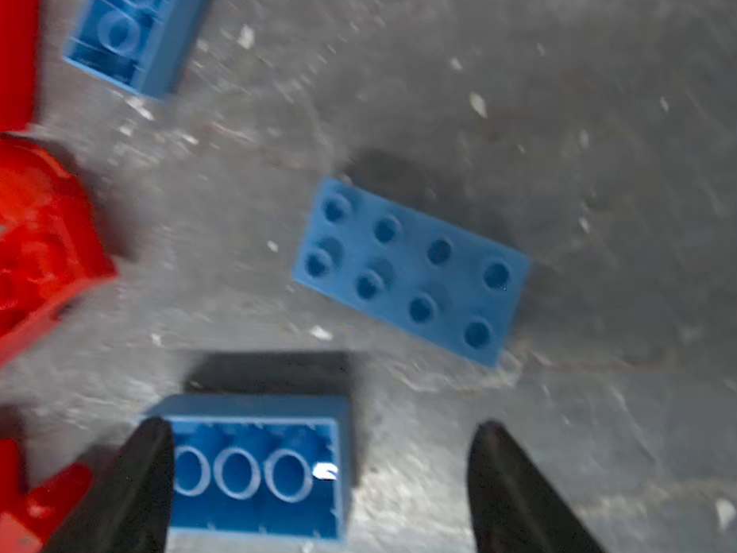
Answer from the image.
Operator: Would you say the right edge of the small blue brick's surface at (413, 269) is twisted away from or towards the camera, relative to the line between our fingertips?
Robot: towards the camera
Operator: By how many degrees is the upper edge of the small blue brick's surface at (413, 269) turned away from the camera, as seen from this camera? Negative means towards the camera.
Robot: -5
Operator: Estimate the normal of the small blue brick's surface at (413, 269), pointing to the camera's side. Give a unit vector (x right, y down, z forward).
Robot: [-0.18, 0.09, -0.98]
